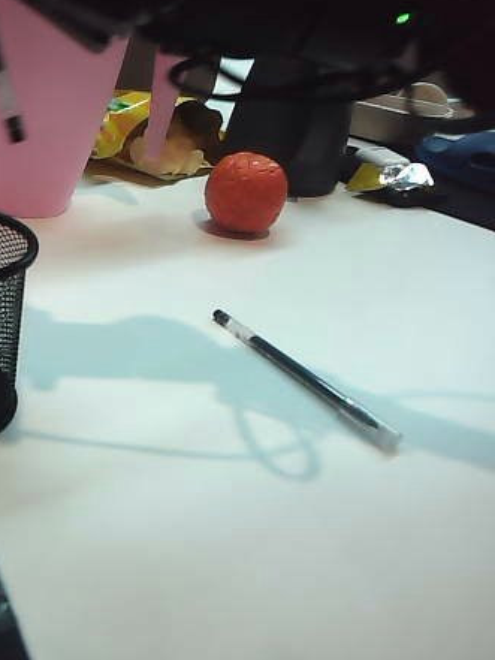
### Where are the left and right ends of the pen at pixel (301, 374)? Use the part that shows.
(215, 311) and (398, 445)

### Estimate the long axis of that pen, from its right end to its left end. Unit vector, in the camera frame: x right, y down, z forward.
[-0.65, -0.49, 0.58]

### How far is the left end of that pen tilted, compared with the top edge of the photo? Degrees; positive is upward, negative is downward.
36

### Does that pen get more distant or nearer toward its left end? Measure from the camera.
More distant.

